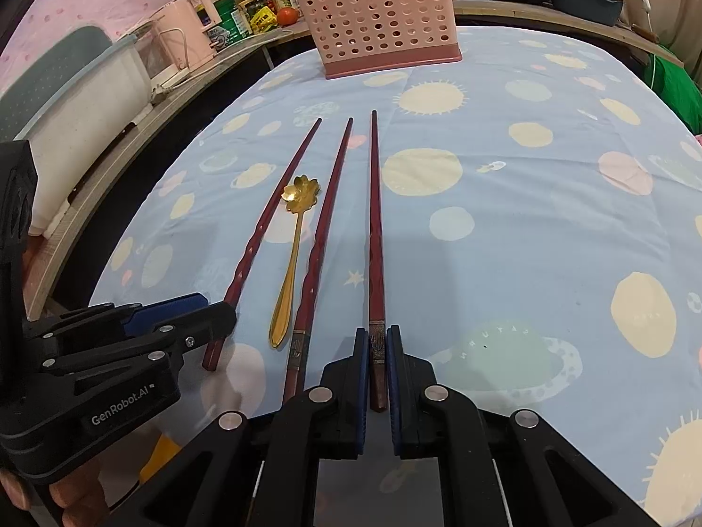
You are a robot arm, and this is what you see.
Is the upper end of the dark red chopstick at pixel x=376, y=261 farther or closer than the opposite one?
Farther
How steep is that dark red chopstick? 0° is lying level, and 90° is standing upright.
1 degree
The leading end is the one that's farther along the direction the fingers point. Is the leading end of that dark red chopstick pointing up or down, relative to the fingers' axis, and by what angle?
Up by 41 degrees
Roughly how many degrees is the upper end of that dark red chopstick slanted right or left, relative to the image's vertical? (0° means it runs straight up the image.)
Left by 1 degree
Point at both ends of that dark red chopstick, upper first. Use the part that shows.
x=373, y=110 and x=378, y=411
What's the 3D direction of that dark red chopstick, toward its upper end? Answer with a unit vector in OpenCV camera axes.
[0.03, -0.82, 0.57]
